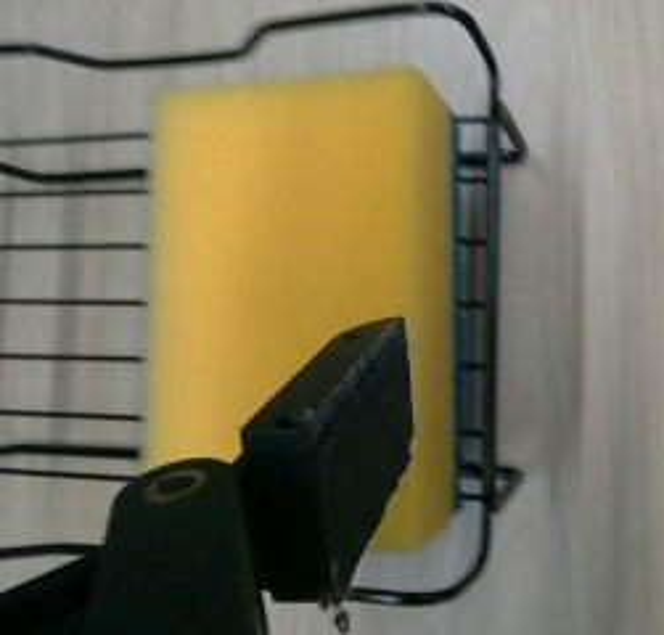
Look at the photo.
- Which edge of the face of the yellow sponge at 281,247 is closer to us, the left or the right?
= Right.
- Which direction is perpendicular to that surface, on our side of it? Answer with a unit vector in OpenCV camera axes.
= [-0.47, -0.04, -0.88]
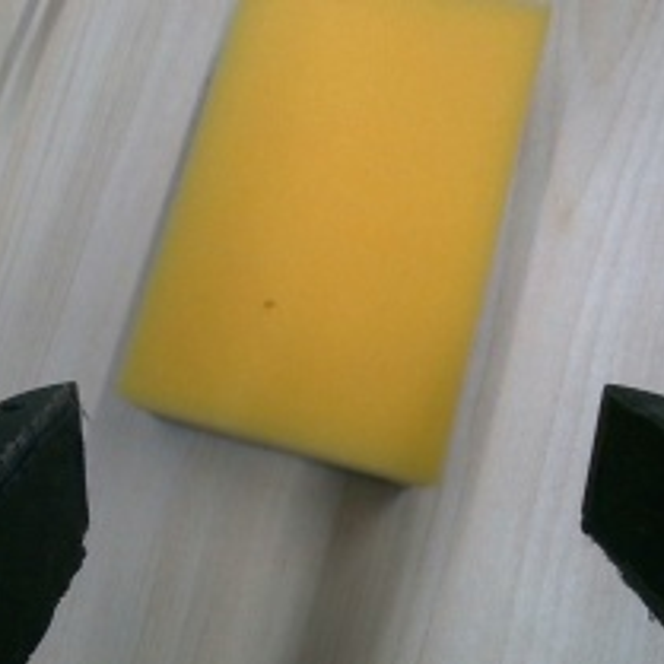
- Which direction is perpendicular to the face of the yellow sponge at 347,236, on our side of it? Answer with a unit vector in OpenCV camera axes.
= [0.03, -0.23, -0.97]
